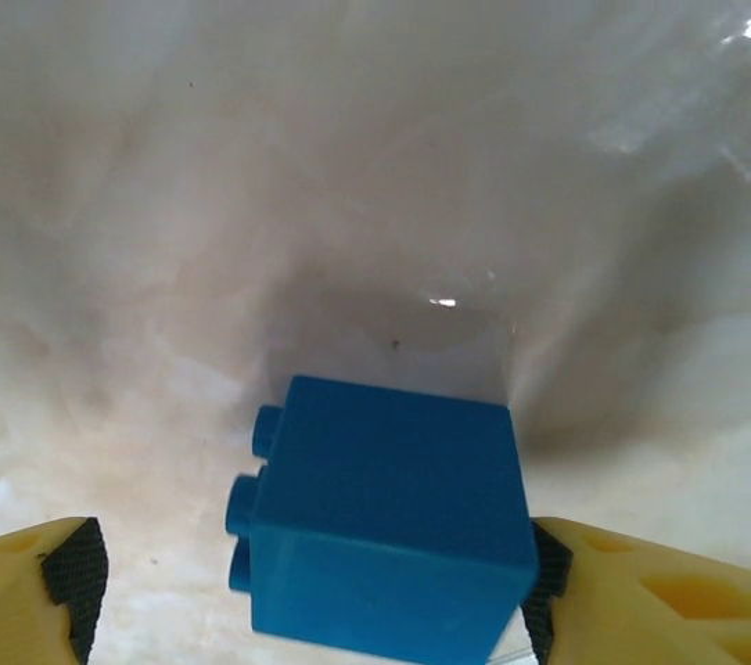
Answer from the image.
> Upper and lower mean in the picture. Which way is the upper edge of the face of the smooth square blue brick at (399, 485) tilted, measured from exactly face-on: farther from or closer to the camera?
Farther from the camera
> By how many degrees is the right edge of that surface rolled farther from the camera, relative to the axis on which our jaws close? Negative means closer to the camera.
3
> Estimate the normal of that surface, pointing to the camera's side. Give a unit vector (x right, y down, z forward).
x=0.13, y=-0.82, z=-0.56
